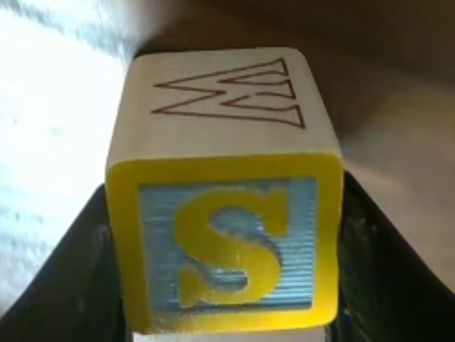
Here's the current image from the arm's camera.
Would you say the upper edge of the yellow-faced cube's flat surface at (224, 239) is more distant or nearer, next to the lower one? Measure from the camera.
Nearer
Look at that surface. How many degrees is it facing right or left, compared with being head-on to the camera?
Right by 3 deg
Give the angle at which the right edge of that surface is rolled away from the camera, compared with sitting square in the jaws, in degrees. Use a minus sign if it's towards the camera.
2
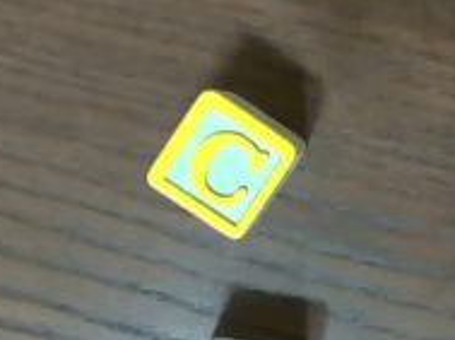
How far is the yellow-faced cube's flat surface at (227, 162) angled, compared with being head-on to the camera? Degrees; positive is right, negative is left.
-10
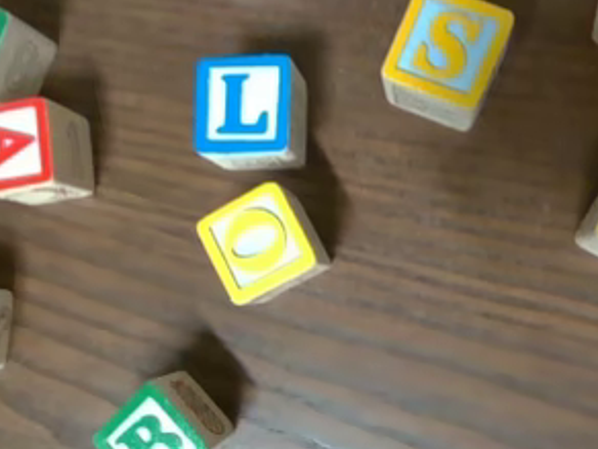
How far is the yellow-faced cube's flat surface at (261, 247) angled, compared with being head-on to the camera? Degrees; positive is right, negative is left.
-15
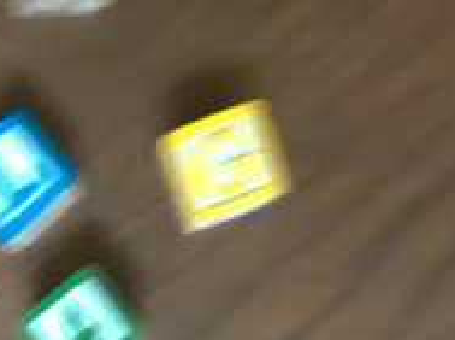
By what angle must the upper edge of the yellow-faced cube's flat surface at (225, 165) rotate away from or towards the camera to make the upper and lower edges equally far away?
Turn it towards the camera by 7 deg
